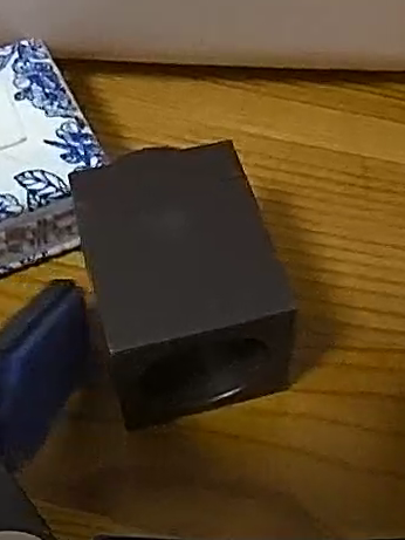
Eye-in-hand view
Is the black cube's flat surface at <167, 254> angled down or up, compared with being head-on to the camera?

Up

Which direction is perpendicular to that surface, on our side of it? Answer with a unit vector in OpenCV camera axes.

x=-0.01, y=-0.56, z=-0.83

